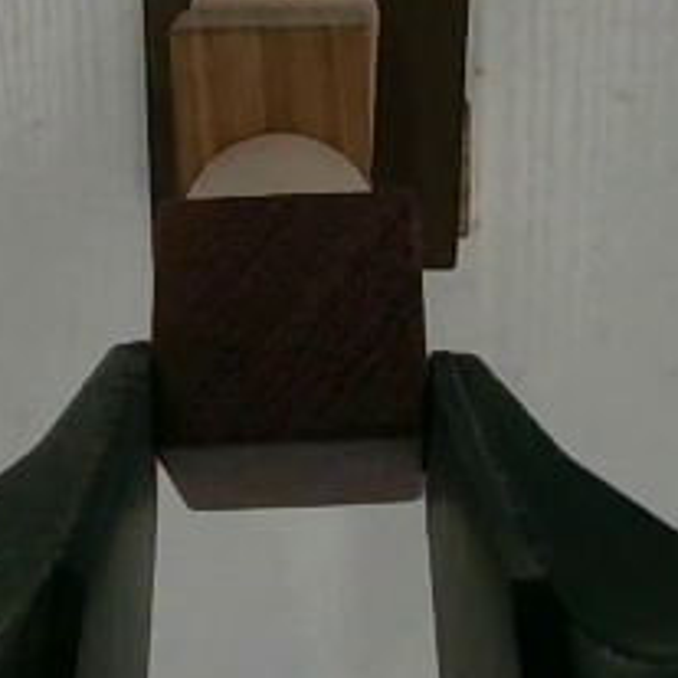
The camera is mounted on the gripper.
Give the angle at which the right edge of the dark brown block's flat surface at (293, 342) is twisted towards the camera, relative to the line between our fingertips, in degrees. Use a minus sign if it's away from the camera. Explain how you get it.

Normal (right, down, forward): (-0.02, -0.25, -0.97)
Line between the fingertips: (1.00, 0.00, 0.01)
Result: 2

